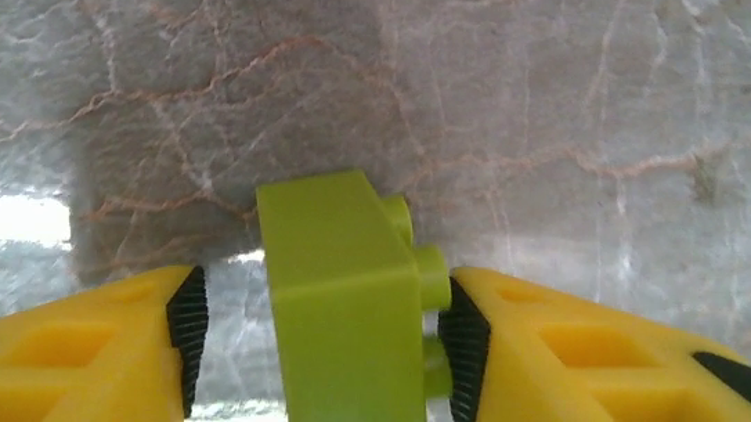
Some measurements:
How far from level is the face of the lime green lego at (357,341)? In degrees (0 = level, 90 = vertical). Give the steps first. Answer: Normal (right, down, forward): [0.25, 0.45, -0.86]
Up: [0.25, 0.47, -0.85]
Result: 1 deg
